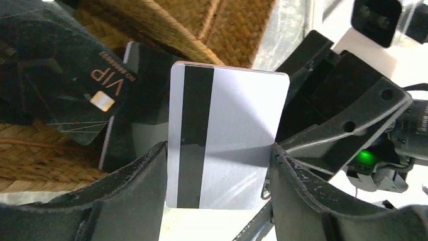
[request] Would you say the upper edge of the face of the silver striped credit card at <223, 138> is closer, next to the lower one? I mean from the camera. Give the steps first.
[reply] Normal (right, down, forward): [0.03, 0.48, -0.88]
Result: yes
